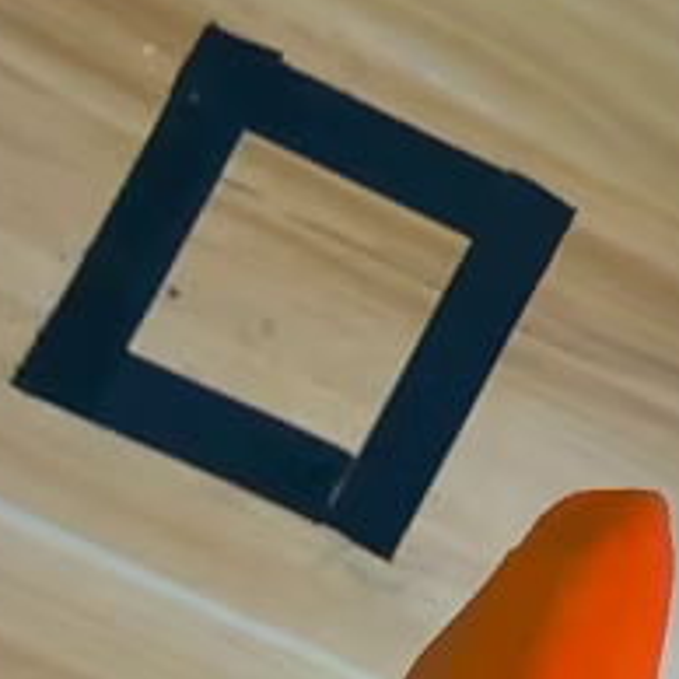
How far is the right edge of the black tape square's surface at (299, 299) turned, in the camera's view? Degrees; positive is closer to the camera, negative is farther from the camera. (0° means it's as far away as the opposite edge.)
20

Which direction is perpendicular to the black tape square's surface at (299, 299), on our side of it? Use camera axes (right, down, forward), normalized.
[-0.32, -0.09, -0.94]

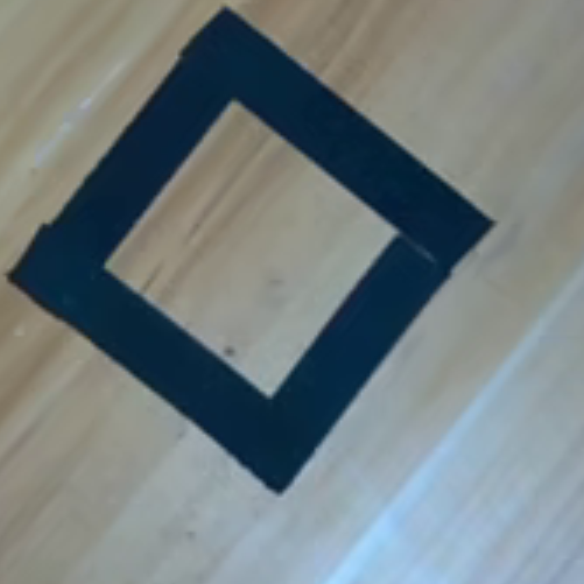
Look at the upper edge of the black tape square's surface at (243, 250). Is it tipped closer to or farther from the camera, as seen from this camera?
farther from the camera

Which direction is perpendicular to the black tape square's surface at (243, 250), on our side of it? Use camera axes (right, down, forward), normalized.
[0.11, -0.21, -0.97]

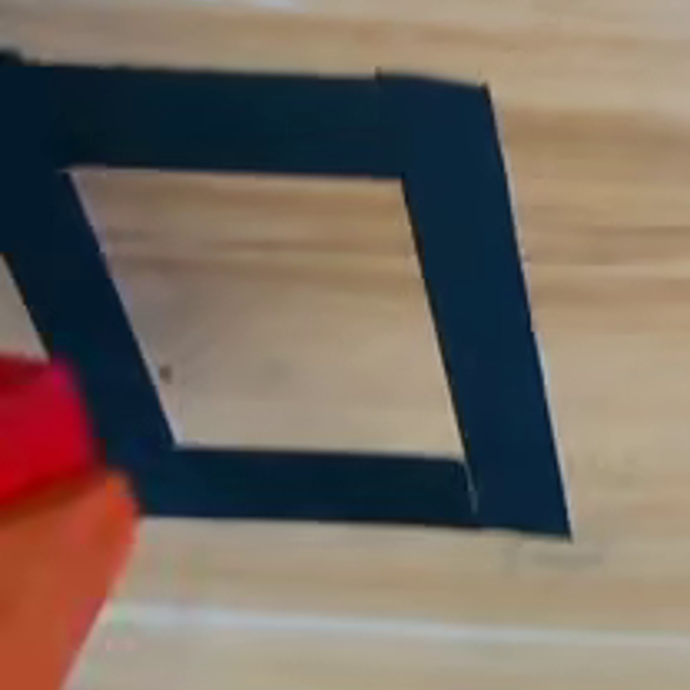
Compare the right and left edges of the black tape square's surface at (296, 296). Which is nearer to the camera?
the right edge

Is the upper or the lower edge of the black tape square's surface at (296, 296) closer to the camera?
the upper edge

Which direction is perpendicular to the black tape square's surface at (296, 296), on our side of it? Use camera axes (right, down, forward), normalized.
[-0.43, 0.51, -0.74]

